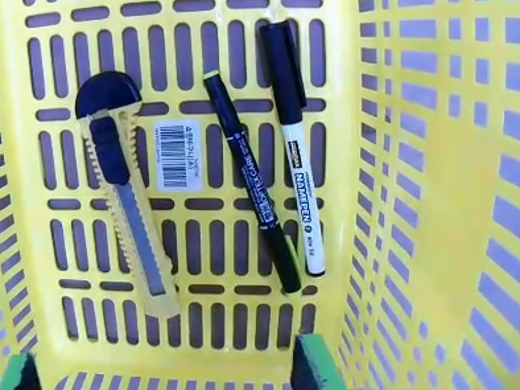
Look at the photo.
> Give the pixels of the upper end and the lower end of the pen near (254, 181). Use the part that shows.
(208, 73) and (294, 292)
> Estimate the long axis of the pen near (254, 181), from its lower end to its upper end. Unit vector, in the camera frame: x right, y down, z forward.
x=-0.35, y=-0.89, z=-0.28
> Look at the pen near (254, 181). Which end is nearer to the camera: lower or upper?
Upper.
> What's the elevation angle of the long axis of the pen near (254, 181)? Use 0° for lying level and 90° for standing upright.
1 deg.
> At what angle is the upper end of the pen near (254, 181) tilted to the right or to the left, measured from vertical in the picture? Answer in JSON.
{"direction": "left", "degrees": 21}
